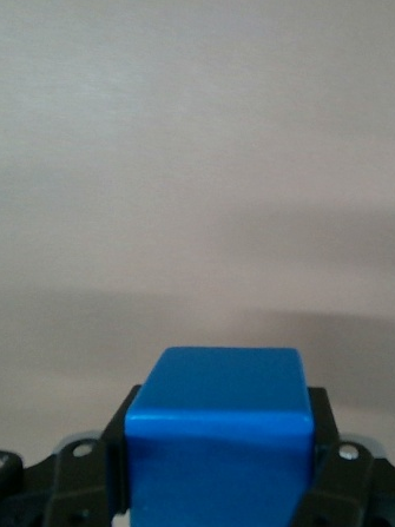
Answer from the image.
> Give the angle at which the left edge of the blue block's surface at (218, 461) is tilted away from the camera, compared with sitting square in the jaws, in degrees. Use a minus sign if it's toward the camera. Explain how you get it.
Normal (right, down, forward): (-0.14, 0.17, -0.98)
Line between the fingertips: (0.99, -0.01, -0.13)
Result: 1
